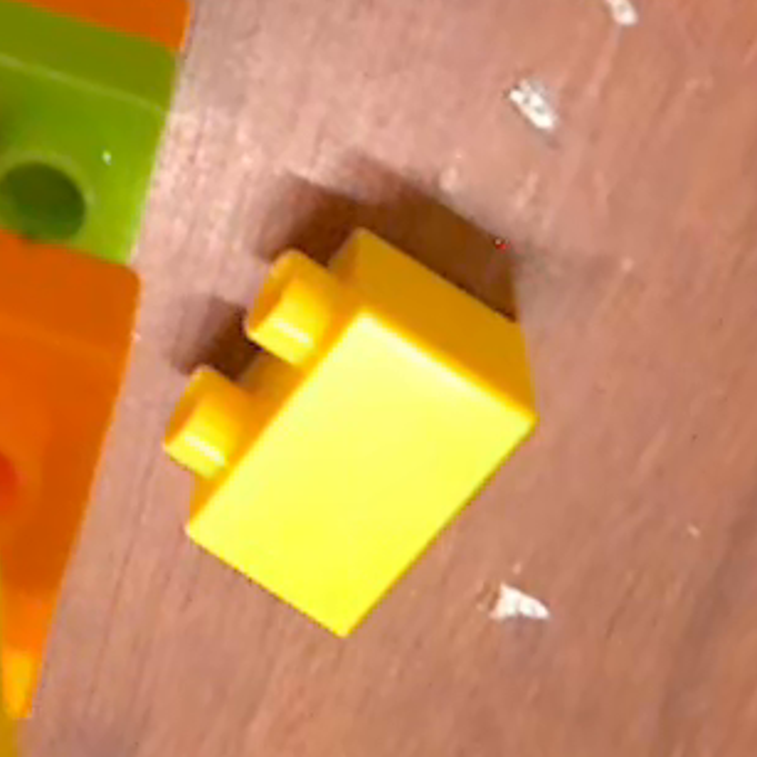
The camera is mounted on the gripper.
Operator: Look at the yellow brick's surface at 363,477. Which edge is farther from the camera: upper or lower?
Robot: lower
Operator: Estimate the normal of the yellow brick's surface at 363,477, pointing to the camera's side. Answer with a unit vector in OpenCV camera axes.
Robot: (0.02, 0.57, -0.82)
